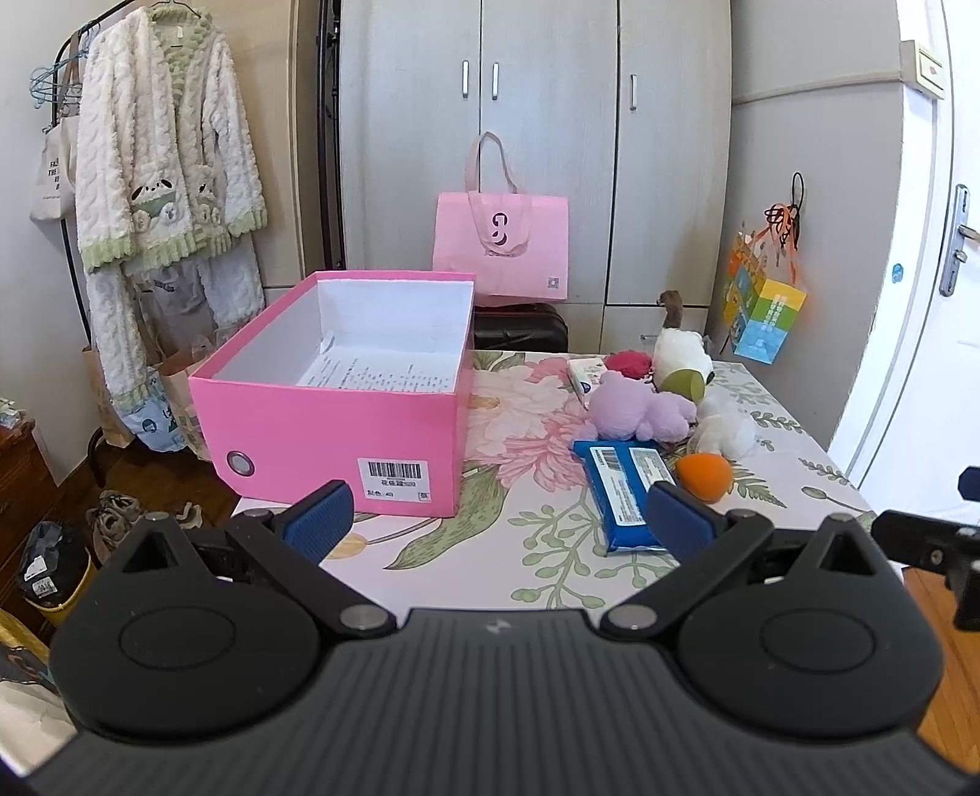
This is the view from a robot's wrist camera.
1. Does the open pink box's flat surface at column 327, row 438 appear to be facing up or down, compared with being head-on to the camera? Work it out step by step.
Normal (right, down, forward): x=-0.02, y=0.51, z=-0.86
Result: Down.
